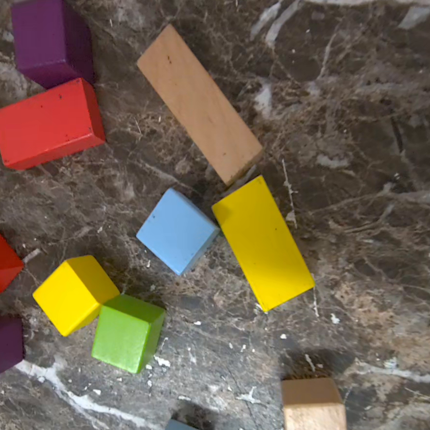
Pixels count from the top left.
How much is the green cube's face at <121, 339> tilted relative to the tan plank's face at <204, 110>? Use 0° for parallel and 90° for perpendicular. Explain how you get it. Normal (right, down, forward): [-0.12, -0.03, -0.99]
Other normal: [-0.14, -0.03, -0.99]
Result: 1 degree
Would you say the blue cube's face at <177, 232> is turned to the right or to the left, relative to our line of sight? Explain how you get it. Normal (right, down, forward): [-0.14, -0.03, -0.99]
Result: to the left
